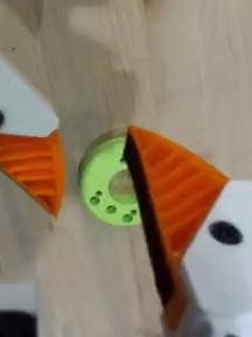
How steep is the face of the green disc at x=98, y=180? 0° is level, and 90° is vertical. 1°
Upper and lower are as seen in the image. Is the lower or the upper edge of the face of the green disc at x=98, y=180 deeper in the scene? The lower edge
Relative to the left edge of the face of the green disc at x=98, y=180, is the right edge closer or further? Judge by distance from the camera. Further
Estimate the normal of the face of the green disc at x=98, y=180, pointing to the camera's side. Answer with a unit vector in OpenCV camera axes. x=0.21, y=0.43, z=-0.88
